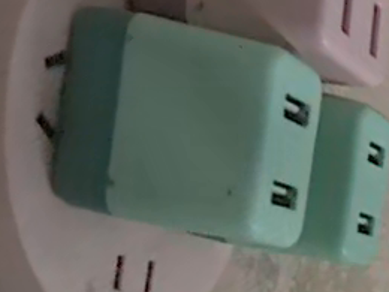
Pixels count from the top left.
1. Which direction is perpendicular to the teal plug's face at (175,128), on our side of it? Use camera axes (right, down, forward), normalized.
x=-0.45, y=-0.15, z=-0.88
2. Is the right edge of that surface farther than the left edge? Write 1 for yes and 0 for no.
0
